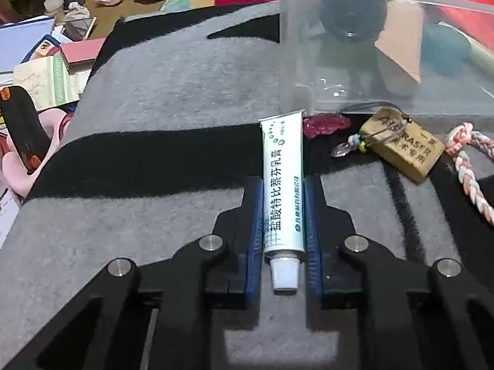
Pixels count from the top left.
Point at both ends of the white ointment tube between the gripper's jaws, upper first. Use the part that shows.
x=281, y=111 and x=286, y=294
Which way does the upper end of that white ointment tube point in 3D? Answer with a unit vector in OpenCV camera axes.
[0.04, -0.91, 0.41]
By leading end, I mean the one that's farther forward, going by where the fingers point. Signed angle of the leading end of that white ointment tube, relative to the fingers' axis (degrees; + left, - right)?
2
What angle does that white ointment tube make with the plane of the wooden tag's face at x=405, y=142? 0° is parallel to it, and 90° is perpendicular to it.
4°
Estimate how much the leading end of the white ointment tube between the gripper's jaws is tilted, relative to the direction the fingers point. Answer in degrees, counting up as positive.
36
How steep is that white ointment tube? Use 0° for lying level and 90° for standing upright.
6°
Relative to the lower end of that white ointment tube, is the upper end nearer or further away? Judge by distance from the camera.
further away
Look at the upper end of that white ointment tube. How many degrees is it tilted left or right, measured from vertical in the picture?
2° left
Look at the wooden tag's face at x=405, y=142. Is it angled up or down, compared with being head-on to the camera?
up
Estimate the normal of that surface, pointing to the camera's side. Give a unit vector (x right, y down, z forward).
[-0.10, -0.47, -0.88]
